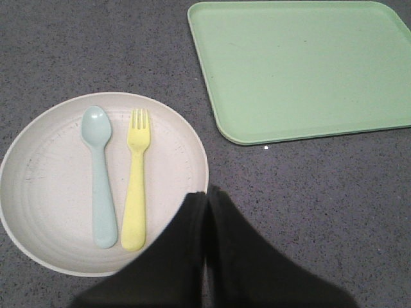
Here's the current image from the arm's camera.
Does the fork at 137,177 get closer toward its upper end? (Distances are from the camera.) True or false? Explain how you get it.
Ends: upper 140,109; lower 133,251
Axis, lower to upper (right, down, forward): [-0.08, -0.85, 0.52]
Result: false
